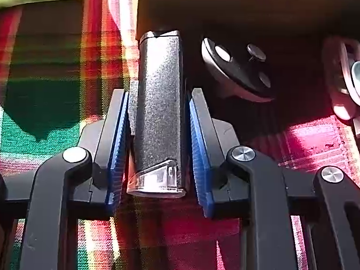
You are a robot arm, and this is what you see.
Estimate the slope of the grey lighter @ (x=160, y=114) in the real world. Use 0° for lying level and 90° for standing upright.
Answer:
2°
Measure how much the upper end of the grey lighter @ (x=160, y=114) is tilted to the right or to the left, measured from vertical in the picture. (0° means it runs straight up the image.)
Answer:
right by 1°
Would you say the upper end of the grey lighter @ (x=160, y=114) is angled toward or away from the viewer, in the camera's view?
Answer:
away
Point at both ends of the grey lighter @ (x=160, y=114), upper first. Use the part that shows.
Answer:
(x=161, y=31) and (x=159, y=198)
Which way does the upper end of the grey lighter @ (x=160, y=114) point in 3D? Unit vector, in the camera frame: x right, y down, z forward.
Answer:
x=-0.02, y=-0.97, z=0.26
